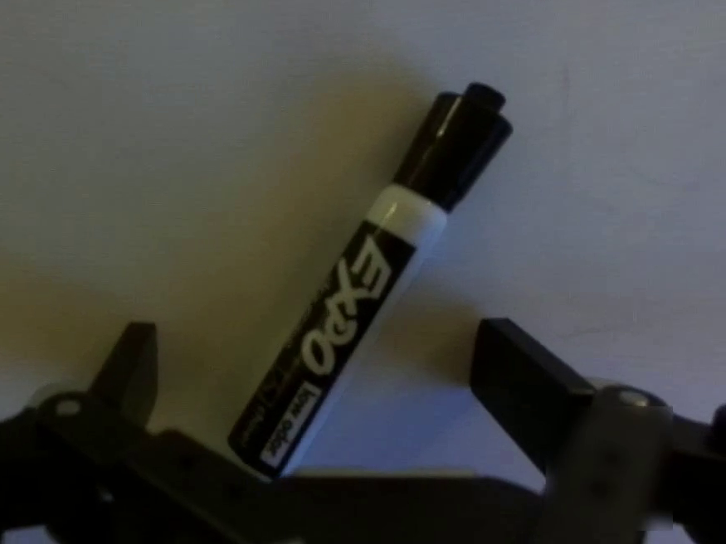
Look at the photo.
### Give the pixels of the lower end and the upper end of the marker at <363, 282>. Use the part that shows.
<246, 466> and <489, 86>

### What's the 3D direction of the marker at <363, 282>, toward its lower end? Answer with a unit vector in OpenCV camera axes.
[-0.53, 0.85, 0.04]

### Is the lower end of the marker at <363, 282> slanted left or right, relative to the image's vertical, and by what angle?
33 degrees left

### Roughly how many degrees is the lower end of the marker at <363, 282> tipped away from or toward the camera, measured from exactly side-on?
3 degrees away

